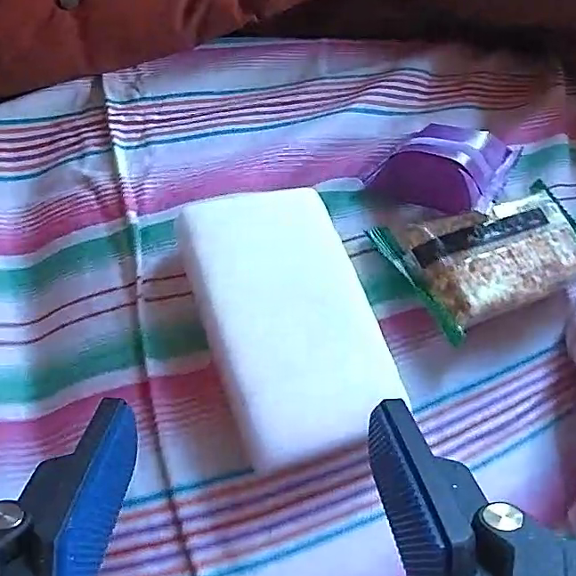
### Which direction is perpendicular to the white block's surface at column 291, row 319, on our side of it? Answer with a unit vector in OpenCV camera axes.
x=0.30, y=-0.45, z=-0.84

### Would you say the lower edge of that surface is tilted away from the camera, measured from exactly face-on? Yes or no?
no

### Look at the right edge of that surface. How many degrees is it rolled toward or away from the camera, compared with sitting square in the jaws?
13 degrees away

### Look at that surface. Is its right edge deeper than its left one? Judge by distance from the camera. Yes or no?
yes

